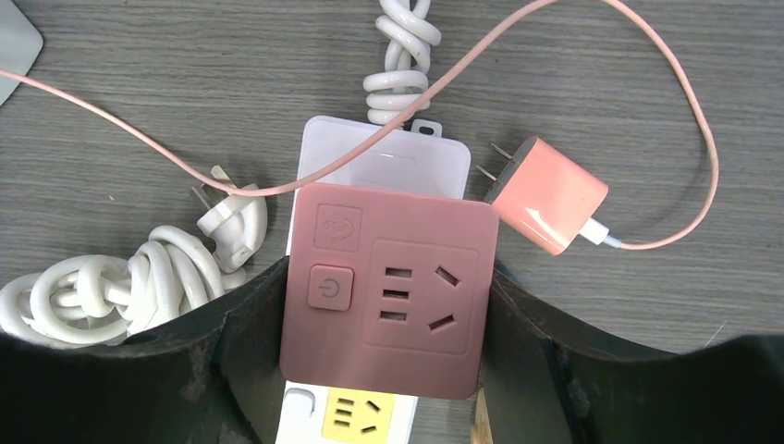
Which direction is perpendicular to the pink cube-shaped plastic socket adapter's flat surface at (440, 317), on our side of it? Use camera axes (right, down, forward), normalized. x=-0.02, y=0.07, z=-1.00
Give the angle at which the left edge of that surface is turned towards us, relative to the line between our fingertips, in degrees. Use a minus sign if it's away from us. -1
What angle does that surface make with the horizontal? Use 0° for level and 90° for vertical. 5 degrees
